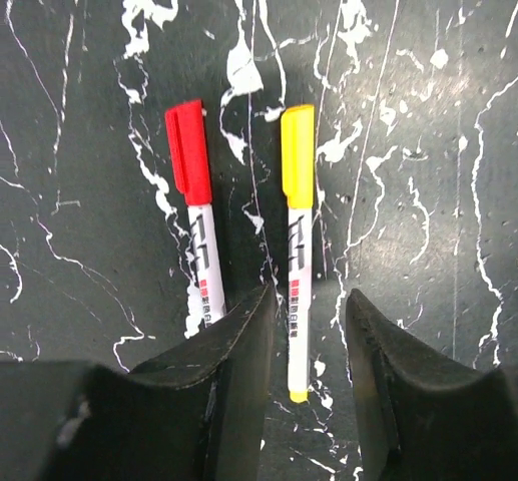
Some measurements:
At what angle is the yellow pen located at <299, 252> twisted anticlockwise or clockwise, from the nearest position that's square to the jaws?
0°
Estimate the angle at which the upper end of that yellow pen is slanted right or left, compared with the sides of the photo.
1° left
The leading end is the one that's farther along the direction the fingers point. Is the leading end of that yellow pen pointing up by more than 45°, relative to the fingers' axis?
yes
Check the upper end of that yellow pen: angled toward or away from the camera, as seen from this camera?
toward
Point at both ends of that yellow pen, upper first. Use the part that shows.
<298, 105> and <300, 402>
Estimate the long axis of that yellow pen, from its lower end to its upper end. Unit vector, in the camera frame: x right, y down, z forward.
(-0.04, -0.95, -0.32)
